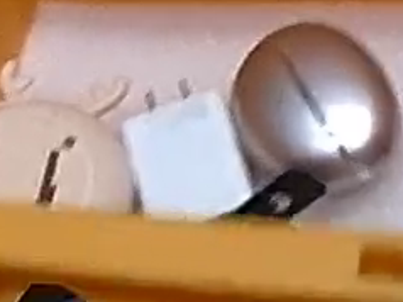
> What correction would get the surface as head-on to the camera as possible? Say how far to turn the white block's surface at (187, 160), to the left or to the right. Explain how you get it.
Normal (right, down, forward): (-0.17, -0.41, -0.90)
Result: Turn it 11° right
